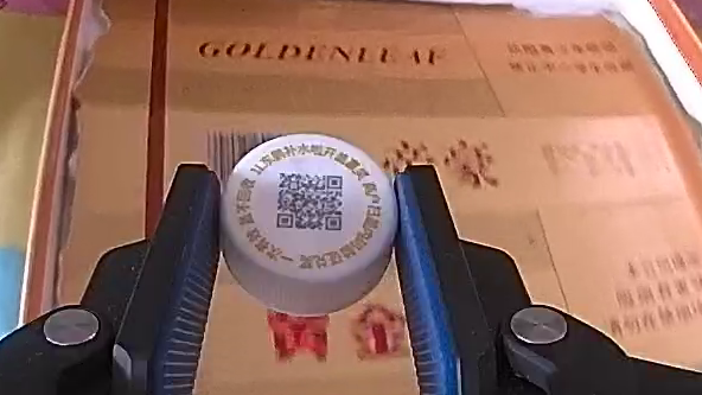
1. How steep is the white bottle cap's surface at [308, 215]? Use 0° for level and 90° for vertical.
18°
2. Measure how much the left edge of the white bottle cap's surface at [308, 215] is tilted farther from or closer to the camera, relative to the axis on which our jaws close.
3° closer
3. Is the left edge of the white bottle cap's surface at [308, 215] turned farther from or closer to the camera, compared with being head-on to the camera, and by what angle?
3° closer
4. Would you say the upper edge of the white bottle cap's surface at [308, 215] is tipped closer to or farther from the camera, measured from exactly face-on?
farther
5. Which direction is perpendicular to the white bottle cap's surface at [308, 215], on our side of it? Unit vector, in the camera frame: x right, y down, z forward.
(0.11, -0.33, -0.94)
